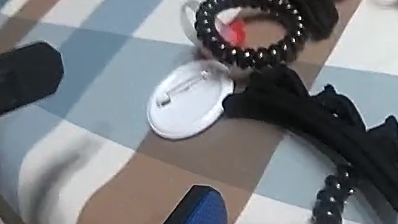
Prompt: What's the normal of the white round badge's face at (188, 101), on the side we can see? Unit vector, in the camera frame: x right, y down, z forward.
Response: x=-0.45, y=-0.62, z=-0.65

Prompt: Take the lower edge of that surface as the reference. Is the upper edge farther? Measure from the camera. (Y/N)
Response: Y

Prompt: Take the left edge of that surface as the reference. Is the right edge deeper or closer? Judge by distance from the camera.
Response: closer

